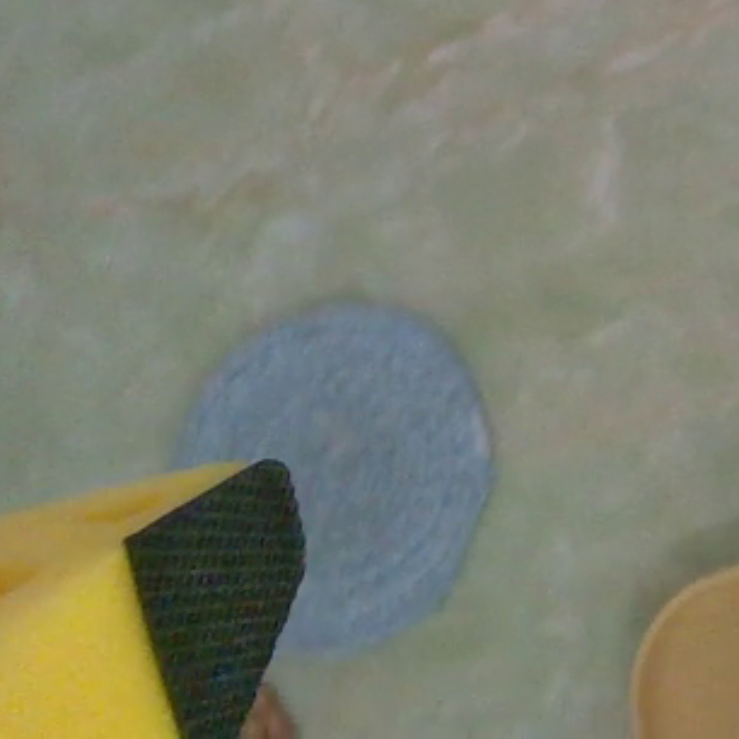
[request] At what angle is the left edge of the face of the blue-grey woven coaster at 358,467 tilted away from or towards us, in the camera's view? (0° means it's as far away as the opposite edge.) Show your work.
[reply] Normal (right, down, forward): x=-0.38, y=-0.11, z=-0.92
Result: 23° away
